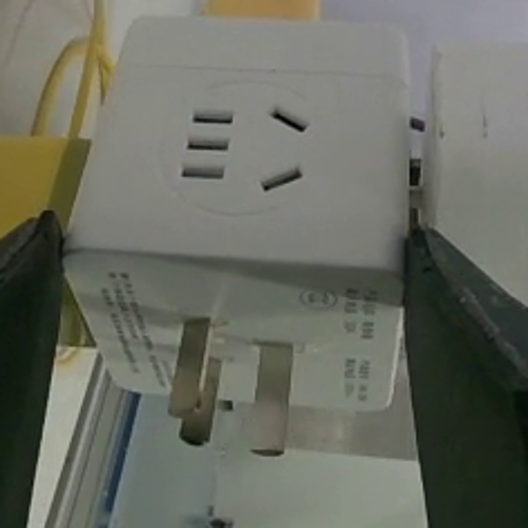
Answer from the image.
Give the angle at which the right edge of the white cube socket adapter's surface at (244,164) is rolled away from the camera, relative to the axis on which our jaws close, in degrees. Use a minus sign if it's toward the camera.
4
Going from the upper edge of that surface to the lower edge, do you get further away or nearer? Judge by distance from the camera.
nearer
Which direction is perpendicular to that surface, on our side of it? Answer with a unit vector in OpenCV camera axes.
x=0.06, y=-0.45, z=-0.89
